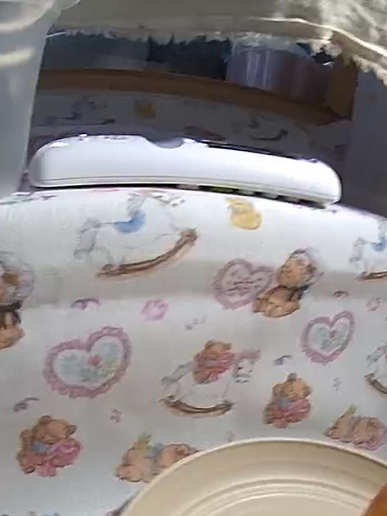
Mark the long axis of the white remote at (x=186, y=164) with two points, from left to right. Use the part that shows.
(x=28, y=161) and (x=341, y=191)
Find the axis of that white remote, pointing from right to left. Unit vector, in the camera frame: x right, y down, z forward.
[-0.96, -0.06, -0.27]
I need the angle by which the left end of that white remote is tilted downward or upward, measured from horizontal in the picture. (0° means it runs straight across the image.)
up by 5°
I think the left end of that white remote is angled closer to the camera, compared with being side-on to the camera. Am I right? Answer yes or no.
yes
